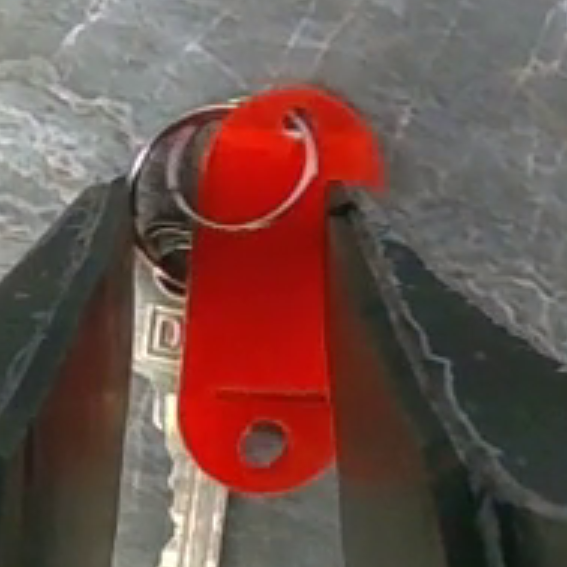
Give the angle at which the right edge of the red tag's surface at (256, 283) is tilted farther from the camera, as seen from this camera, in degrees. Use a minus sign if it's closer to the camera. 0
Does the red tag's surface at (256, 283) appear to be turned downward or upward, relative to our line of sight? downward
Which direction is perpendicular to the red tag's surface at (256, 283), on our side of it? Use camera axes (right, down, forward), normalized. (0.02, 0.18, -0.98)
